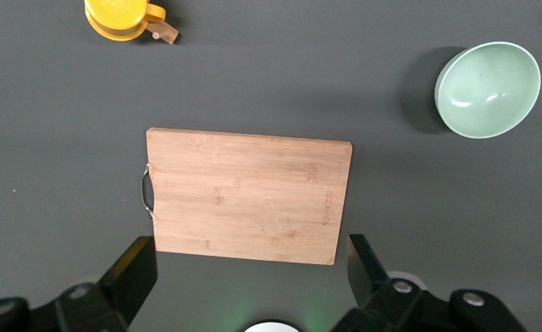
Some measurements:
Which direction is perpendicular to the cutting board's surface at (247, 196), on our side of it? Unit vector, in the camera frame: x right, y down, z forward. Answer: [-0.05, 0.43, -0.90]
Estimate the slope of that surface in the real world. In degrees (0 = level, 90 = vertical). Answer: 1 deg
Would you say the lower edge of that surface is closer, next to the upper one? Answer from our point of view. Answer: no
